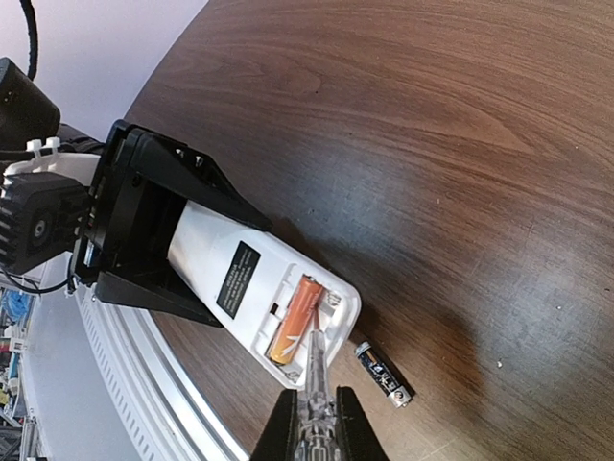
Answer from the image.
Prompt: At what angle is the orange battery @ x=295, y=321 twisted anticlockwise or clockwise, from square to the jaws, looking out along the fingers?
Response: 26 degrees clockwise

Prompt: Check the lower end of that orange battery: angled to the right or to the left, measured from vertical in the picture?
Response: Left

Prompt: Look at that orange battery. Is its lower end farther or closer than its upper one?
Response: Farther

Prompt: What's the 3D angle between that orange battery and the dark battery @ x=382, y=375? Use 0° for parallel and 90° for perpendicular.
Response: 74 degrees

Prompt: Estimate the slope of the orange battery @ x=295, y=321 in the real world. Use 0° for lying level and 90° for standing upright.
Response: 10 degrees

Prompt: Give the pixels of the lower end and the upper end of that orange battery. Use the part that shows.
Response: x=276, y=362 and x=314, y=280

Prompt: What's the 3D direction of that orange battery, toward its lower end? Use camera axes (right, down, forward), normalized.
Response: x=-0.40, y=0.91, z=0.13

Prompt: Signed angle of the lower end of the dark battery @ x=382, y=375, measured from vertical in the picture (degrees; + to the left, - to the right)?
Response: -39

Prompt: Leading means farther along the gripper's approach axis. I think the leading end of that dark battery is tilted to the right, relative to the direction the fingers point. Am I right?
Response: No

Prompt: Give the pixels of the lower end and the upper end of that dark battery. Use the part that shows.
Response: x=407, y=405 and x=358, y=345

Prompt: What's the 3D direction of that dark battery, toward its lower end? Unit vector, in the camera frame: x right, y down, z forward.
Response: x=0.54, y=0.63, z=-0.56

